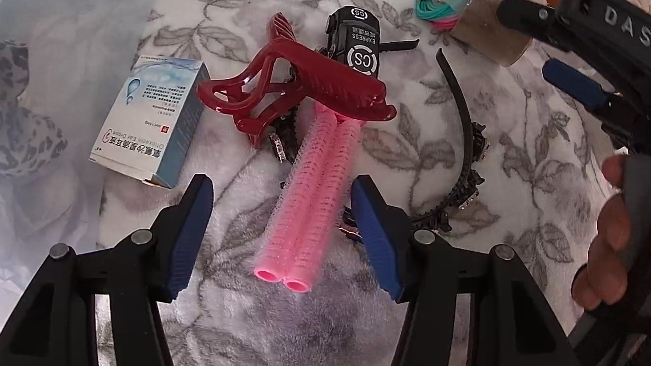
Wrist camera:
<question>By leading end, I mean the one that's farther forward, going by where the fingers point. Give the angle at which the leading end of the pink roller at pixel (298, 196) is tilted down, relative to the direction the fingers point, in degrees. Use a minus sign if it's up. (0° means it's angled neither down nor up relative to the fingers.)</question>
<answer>-34</answer>
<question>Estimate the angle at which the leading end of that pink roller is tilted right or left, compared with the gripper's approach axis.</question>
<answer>Right by 24 deg.</answer>
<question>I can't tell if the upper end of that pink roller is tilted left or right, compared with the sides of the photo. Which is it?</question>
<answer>Right.</answer>
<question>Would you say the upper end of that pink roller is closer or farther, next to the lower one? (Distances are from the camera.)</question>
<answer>Farther.</answer>
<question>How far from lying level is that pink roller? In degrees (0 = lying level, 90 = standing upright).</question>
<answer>10 deg.</answer>
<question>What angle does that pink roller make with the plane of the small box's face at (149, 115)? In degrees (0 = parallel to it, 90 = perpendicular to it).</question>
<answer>10 deg.</answer>
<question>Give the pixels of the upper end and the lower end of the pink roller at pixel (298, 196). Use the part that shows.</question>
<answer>(328, 109) and (265, 280)</answer>
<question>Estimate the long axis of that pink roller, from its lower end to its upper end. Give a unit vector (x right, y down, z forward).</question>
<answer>x=0.25, y=-0.85, z=0.46</answer>
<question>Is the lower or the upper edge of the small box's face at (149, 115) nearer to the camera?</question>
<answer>The lower edge.</answer>
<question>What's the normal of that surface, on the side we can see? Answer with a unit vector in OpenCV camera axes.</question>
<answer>x=0.11, y=-0.27, z=-0.96</answer>
